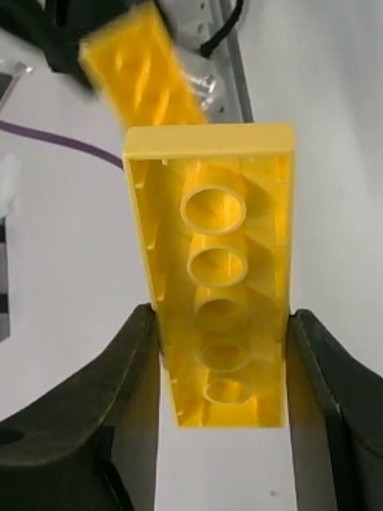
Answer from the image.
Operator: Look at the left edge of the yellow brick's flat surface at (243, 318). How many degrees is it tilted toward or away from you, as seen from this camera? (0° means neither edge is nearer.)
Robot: 1° away
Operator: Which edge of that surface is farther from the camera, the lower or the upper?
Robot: lower
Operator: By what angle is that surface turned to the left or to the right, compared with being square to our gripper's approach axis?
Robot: 2° left
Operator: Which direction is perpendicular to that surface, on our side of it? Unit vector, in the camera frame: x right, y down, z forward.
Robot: (-0.08, 0.68, -0.73)
